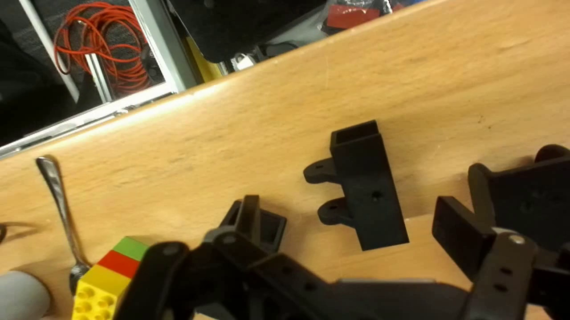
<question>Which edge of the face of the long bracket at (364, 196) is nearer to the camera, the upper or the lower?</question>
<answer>upper</answer>
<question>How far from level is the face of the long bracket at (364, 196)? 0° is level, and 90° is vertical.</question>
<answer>6 degrees</answer>
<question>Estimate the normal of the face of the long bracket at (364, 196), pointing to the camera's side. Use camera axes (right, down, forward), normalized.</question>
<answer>(-0.26, 0.37, -0.89)</answer>
